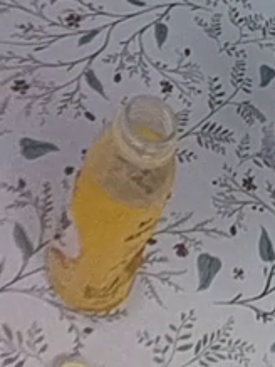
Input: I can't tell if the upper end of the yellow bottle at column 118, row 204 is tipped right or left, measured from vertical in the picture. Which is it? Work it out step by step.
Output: Ends: upper column 155, row 97; lower column 89, row 314
Result: right
